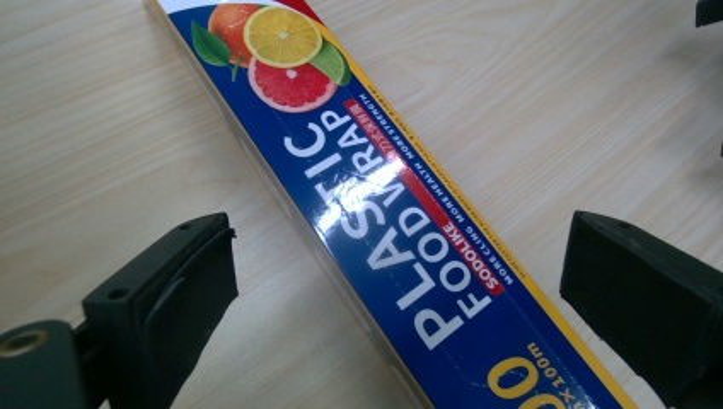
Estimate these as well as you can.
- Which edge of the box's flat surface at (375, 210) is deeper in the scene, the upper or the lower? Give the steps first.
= Normal (right, down, forward): (0.10, -0.35, -0.93)
Result: the upper edge
